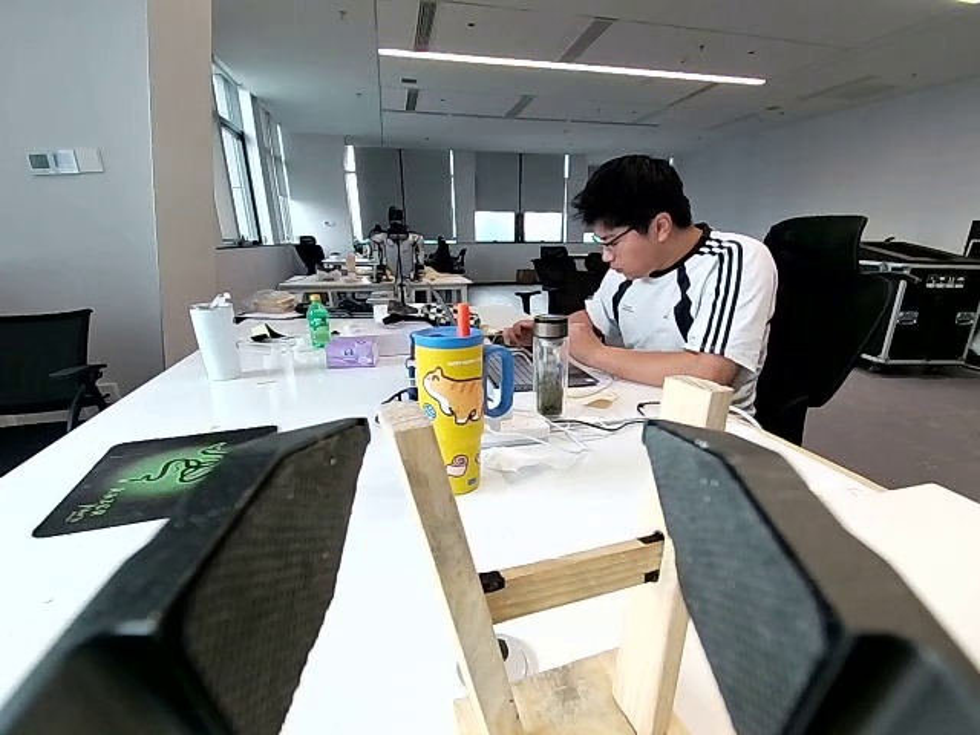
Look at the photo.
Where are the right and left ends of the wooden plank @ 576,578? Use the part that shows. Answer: 668,555 and 486,602
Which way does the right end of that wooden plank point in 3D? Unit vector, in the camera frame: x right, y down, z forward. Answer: x=0.96, y=-0.12, z=0.26
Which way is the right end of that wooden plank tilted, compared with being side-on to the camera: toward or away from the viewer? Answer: Away.
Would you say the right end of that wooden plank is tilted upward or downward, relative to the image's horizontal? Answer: Up.
